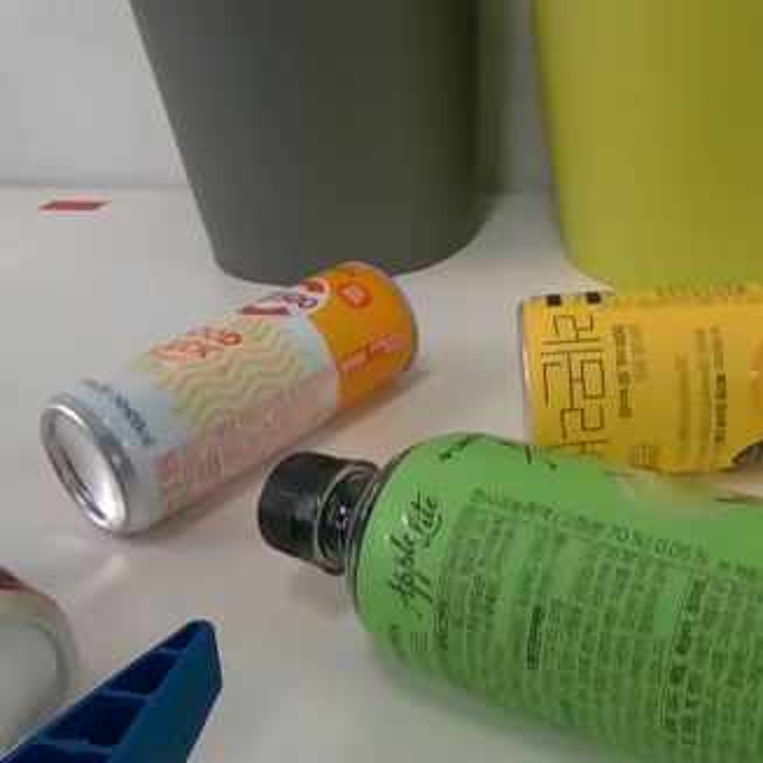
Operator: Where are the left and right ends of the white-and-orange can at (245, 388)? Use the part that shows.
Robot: (71, 494) and (402, 293)
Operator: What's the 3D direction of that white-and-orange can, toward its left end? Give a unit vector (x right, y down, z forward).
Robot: (-0.66, 0.47, -0.58)
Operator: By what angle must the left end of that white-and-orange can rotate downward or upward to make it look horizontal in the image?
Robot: turn it 31° up
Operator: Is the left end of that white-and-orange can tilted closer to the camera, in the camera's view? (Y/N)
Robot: Y
